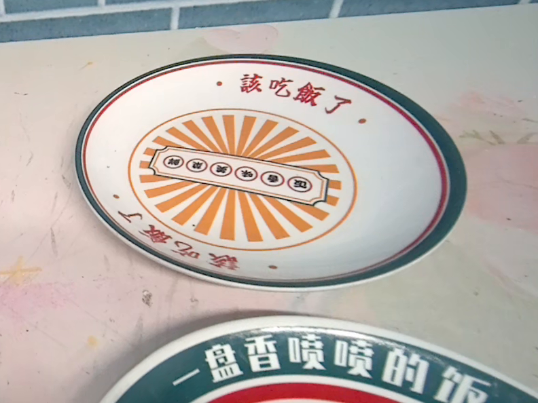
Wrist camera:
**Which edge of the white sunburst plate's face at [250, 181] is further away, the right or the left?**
Right.

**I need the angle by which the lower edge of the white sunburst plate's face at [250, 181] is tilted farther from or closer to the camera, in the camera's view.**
48° closer.

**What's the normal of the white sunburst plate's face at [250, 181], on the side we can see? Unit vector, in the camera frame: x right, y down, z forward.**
(0.18, -0.71, -0.68)

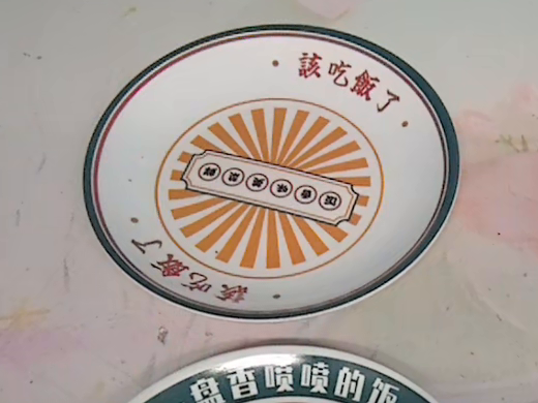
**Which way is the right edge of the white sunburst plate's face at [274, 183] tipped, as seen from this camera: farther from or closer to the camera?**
Closer.

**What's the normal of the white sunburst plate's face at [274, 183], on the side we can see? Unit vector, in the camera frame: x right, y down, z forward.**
(-0.16, -0.64, -0.75)

